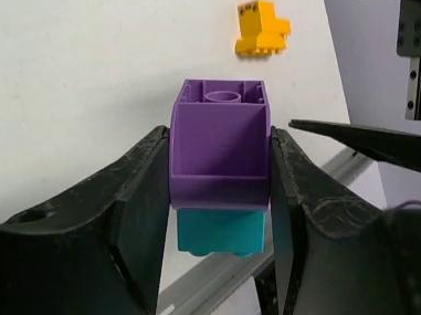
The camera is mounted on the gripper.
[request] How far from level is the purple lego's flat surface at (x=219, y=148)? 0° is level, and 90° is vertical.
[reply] 48 degrees.
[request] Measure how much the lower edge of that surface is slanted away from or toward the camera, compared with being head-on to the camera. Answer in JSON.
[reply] {"direction": "toward", "degrees": 2}
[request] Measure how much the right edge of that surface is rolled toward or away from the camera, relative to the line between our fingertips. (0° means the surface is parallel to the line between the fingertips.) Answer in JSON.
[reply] {"direction": "away", "degrees": 3}
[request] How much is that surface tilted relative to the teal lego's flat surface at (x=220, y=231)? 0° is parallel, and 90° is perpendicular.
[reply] 30 degrees.
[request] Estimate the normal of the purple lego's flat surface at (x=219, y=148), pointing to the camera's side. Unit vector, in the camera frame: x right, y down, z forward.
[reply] (-0.01, -0.02, -1.00)
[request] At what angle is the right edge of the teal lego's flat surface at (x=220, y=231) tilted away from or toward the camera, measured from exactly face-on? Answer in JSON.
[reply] {"direction": "toward", "degrees": 4}
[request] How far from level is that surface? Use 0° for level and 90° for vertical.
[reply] 58 degrees.
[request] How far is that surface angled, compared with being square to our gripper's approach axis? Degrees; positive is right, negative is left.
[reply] 0
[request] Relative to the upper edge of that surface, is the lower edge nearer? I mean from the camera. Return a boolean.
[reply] False
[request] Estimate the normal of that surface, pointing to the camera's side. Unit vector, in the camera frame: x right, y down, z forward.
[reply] (-0.07, 0.48, -0.87)
